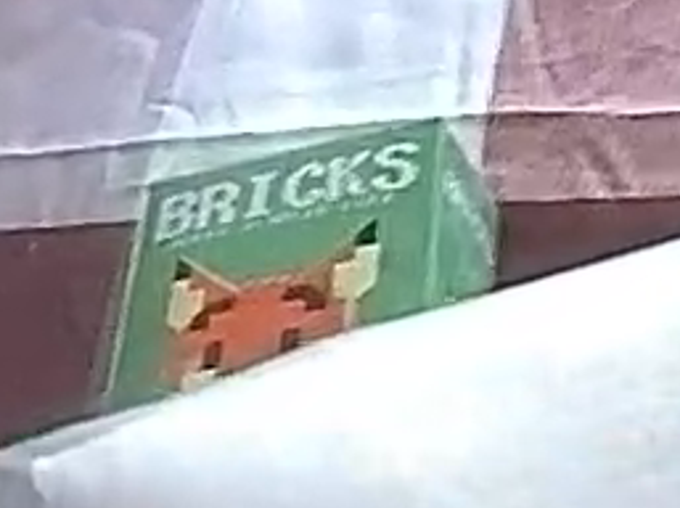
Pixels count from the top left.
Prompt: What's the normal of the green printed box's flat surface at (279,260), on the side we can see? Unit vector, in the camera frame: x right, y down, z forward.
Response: [-0.38, -0.61, -0.70]

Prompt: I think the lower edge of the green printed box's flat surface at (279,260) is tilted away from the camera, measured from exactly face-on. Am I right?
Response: Nope.

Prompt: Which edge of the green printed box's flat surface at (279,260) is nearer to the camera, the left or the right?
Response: Right.

